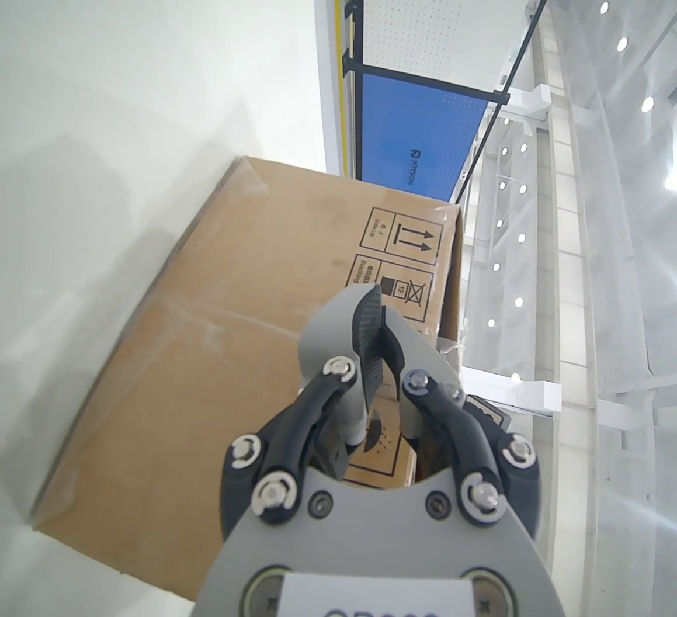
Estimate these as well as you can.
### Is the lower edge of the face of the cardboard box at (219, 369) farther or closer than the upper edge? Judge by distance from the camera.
closer

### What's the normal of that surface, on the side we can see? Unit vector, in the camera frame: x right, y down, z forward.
[-0.06, -0.38, -0.92]

